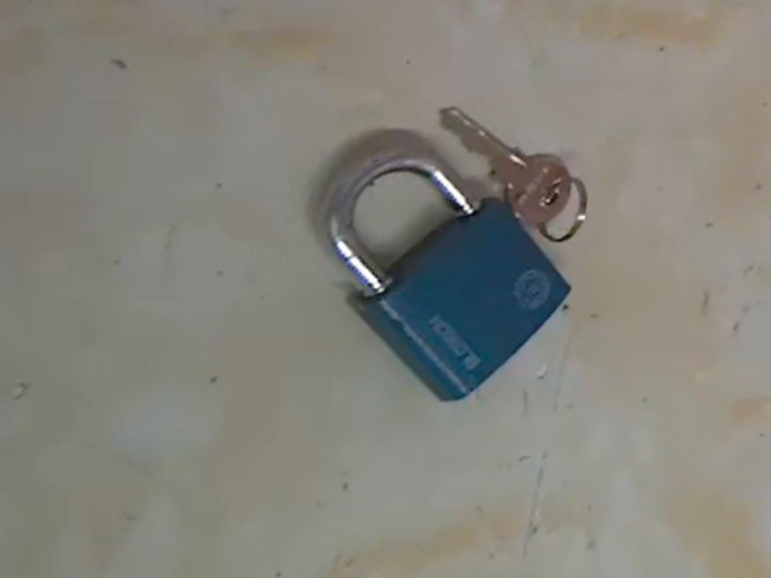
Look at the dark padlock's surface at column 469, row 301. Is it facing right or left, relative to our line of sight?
Right.

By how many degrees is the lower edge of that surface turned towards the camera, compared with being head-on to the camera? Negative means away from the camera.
1

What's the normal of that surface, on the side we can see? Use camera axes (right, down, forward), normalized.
[0.51, -0.02, -0.86]

